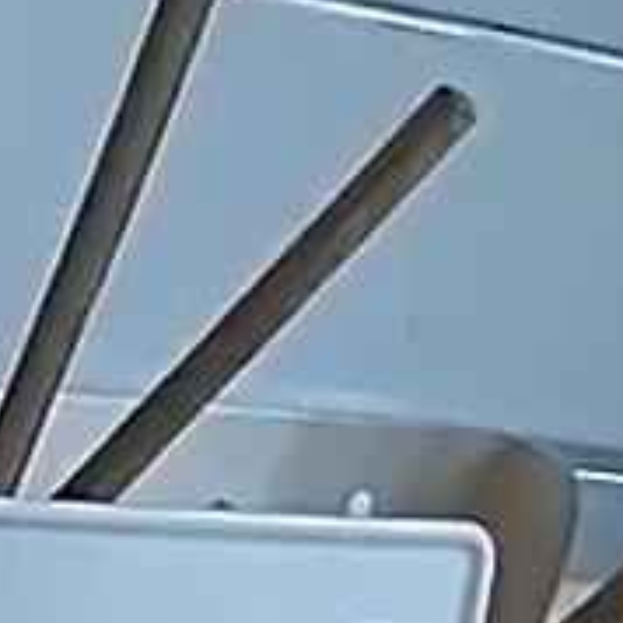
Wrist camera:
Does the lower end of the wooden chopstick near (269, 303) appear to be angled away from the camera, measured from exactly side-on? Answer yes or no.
yes
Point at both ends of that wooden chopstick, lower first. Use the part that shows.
(72, 512) and (466, 95)
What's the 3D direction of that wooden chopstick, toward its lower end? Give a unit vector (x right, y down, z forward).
(-0.68, 0.71, 0.19)
